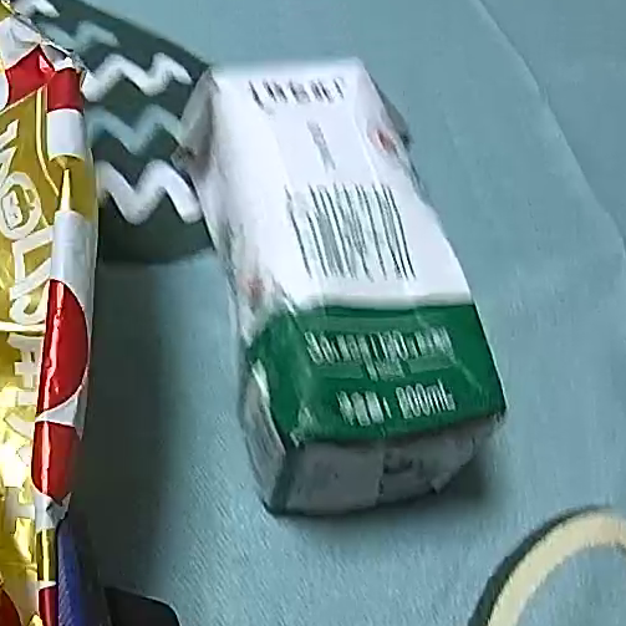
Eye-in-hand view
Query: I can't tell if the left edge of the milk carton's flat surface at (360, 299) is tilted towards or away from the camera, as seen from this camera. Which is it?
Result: towards
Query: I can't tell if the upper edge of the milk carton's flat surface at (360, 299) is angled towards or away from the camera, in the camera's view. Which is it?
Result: away
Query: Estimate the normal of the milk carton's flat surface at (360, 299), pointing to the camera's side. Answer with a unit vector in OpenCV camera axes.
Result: (0.21, -0.52, -0.83)
